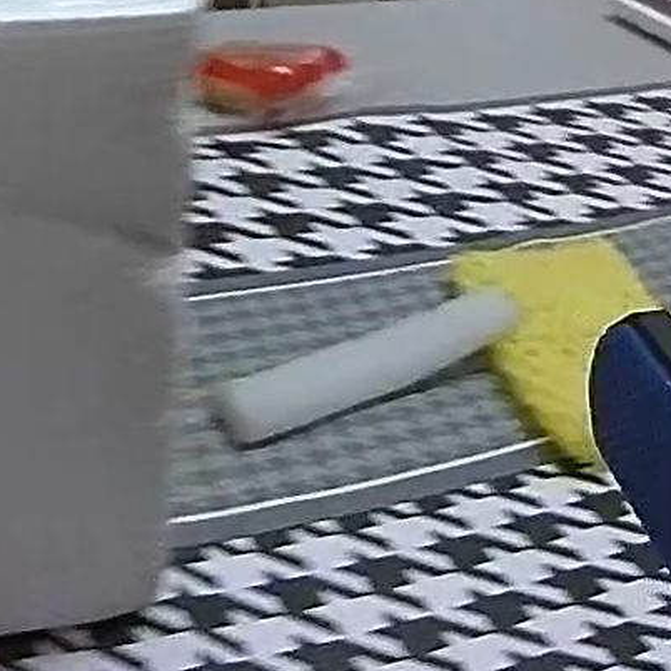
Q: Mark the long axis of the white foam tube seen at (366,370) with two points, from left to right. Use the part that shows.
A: (215,427) and (514,306)
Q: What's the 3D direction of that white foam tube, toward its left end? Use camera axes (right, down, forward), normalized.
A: [-0.84, 0.31, -0.45]
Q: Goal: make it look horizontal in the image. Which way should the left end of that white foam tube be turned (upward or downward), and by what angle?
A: Turn it up by 22 degrees.
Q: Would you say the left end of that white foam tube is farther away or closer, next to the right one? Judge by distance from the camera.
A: Closer.
